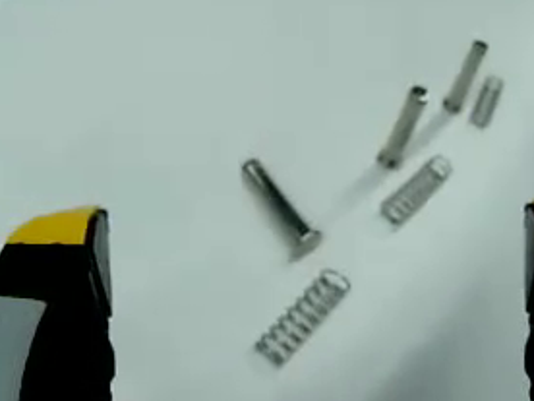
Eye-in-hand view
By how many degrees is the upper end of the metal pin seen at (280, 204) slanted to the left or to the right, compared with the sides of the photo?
Left by 38 degrees.
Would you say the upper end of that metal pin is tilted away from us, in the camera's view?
Yes.
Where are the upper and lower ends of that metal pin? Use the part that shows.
(247, 160) and (314, 247)
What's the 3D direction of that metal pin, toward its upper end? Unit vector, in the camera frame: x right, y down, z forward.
(-0.53, -0.74, 0.40)
